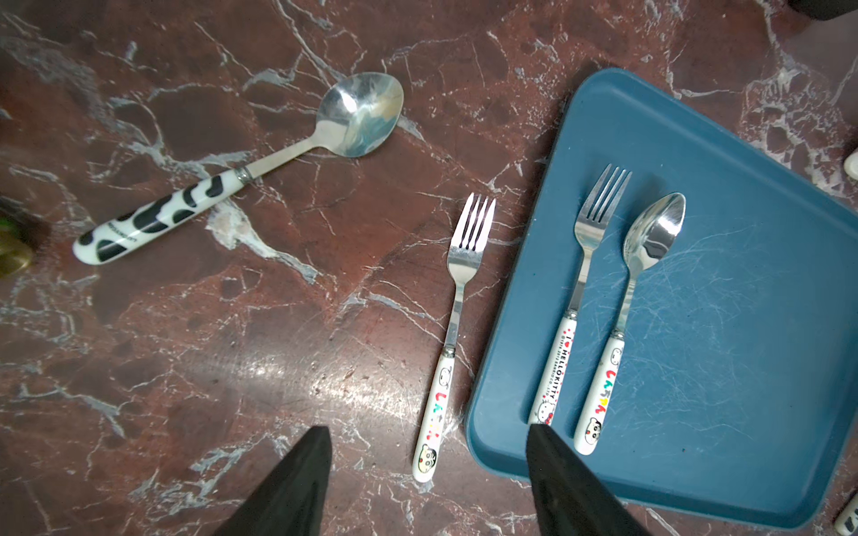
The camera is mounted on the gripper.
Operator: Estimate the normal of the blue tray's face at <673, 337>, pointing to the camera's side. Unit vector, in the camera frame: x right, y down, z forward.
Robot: (0.20, 0.11, -0.97)
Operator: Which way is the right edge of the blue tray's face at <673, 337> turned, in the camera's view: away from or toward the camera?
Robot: away
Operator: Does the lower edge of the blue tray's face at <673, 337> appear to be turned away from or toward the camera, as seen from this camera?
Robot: away
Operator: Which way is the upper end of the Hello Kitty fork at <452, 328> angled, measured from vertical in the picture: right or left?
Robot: right
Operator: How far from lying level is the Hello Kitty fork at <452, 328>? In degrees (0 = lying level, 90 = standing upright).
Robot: 5 deg
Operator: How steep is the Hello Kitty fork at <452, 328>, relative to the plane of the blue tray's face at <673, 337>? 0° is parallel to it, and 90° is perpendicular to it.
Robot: 5 deg
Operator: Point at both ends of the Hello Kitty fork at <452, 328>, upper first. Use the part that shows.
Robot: <477, 194> and <422, 483>
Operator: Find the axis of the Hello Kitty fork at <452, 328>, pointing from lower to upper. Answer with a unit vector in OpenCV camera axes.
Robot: (0.20, -0.98, 0.02)
